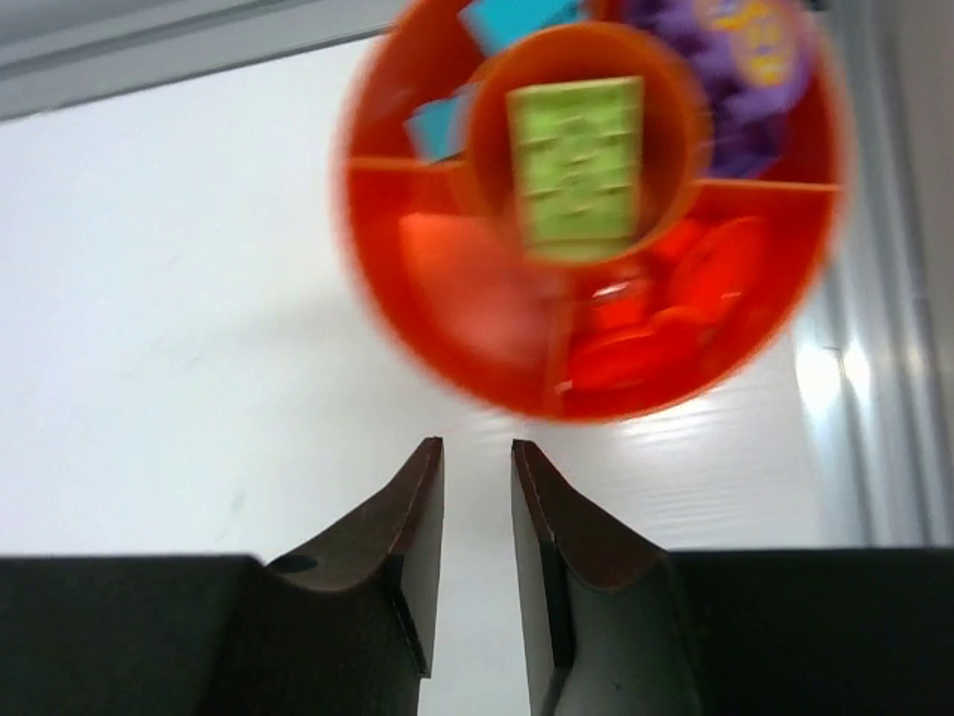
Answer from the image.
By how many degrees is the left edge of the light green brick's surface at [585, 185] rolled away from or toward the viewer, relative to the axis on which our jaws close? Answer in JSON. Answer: {"direction": "away", "degrees": 8}
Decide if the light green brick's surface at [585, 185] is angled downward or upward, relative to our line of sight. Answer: Down
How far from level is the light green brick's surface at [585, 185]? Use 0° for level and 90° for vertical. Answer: 31°
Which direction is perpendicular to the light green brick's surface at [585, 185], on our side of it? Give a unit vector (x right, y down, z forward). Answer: x=-0.14, y=0.52, z=-0.84
